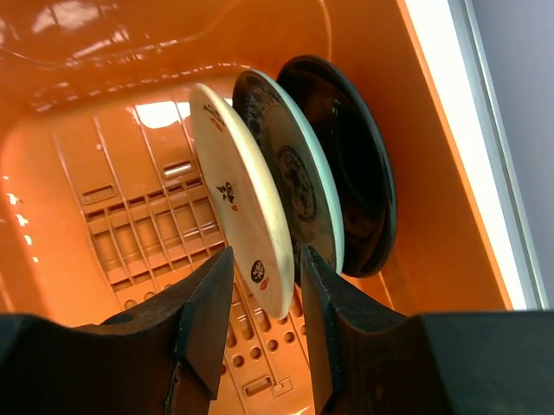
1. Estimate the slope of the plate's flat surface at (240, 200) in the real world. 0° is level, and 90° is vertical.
85°
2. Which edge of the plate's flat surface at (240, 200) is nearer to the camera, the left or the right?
The right edge
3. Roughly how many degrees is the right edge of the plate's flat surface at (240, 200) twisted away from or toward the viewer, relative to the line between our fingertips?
62° toward the viewer
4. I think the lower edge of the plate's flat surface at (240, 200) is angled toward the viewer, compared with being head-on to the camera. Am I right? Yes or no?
No
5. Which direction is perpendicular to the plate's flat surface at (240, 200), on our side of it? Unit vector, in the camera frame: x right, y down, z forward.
(-0.89, 0.31, -0.34)
